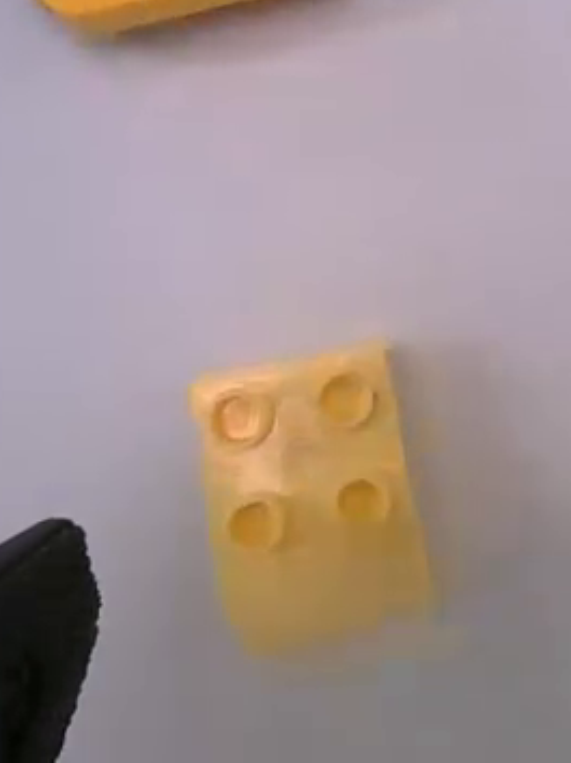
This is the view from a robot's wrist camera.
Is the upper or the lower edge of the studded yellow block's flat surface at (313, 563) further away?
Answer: lower
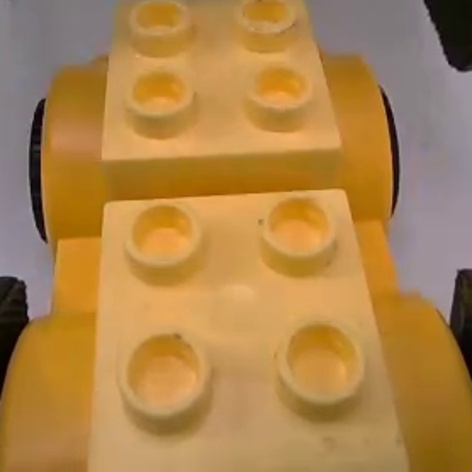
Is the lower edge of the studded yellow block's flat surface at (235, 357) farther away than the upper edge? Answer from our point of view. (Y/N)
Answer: N
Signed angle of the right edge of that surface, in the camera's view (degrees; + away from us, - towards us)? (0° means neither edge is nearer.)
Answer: -2
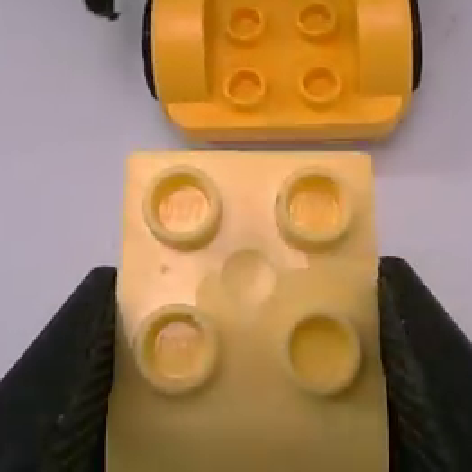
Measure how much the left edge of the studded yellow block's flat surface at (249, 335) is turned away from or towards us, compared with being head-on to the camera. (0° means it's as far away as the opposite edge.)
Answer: 1 degree away
